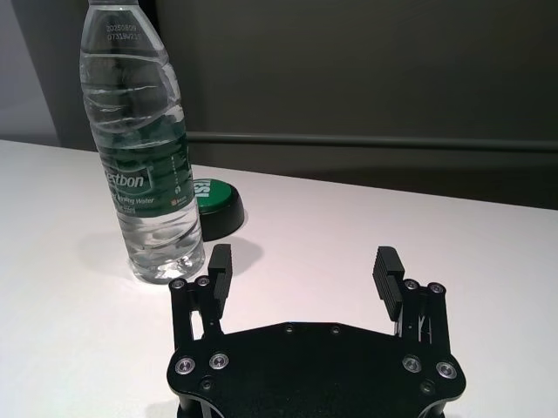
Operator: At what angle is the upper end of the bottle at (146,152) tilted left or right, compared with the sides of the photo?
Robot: 10 degrees left
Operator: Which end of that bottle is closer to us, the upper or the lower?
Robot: upper
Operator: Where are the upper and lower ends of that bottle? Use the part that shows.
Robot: (119,0) and (169,281)
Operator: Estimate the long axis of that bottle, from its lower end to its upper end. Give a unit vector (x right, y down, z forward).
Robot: (0.01, -0.88, -0.47)
